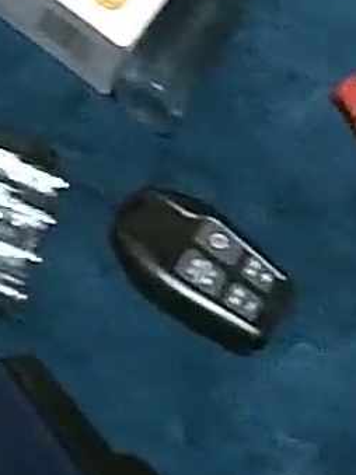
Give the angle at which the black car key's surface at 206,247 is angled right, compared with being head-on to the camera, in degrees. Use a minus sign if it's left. 18
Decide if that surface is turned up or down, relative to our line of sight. Up
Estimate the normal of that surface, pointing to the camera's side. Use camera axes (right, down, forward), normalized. [0.25, -0.42, -0.87]
